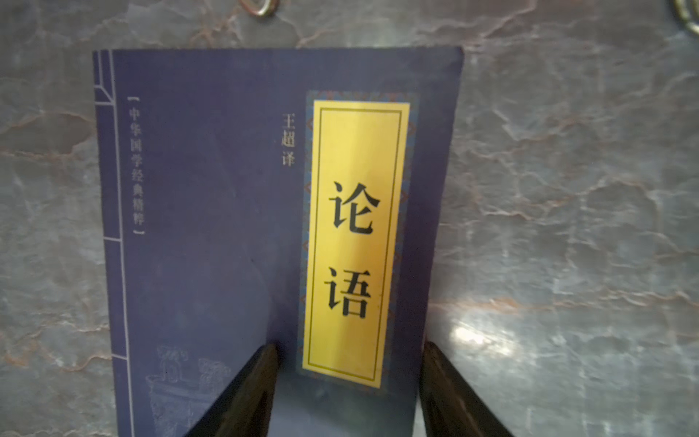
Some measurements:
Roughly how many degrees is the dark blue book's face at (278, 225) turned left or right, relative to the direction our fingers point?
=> Left by 10°
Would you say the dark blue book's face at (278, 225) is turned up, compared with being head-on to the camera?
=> No
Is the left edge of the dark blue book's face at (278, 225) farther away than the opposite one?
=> Yes
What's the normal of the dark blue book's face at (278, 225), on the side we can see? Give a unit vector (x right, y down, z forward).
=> x=-0.15, y=0.12, z=-0.98
